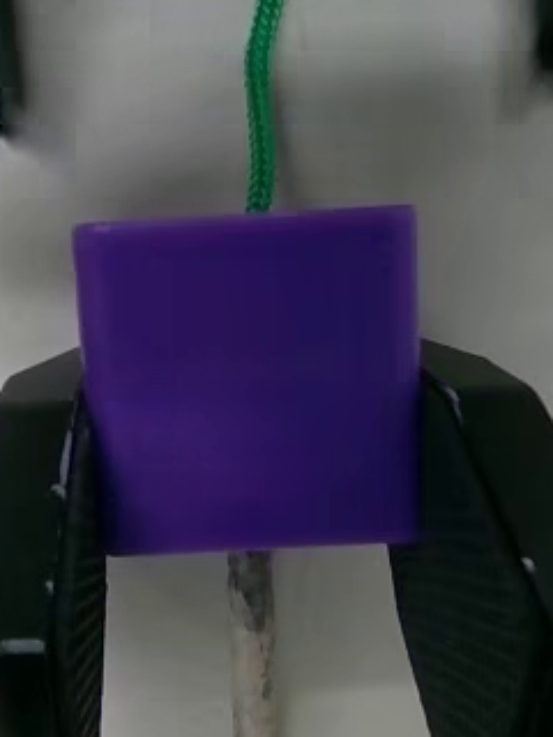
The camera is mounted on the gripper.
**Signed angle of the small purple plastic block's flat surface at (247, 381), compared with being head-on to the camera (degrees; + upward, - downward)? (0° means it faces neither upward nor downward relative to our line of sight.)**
-13

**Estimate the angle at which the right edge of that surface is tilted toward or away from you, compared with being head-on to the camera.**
4 degrees away

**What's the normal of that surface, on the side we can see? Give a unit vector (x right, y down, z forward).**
[0.10, 0.21, -0.97]

